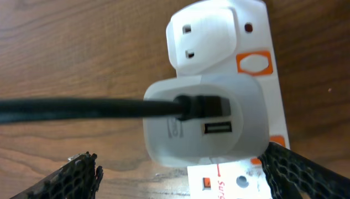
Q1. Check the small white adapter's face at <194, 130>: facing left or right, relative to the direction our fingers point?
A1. Left

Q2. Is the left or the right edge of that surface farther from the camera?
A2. Left

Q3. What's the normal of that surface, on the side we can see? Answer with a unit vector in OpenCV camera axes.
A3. x=-0.40, y=-0.03, z=-0.92

